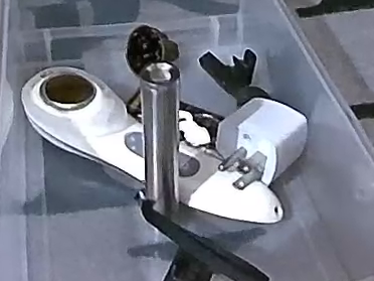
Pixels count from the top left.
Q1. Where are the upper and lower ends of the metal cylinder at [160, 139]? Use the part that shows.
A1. [158, 62] and [162, 215]

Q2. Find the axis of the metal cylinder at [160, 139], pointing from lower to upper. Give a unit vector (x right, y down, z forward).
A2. (0.01, -0.69, -0.73)

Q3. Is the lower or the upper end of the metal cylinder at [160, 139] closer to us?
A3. upper

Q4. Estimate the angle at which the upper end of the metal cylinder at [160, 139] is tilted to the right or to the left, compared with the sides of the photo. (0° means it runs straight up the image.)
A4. 2 degrees left

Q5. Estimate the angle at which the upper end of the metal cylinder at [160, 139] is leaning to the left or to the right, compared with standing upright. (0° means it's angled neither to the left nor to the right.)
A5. 1 degree left

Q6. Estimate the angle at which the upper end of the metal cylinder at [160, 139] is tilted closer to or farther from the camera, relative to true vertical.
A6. 0 degrees

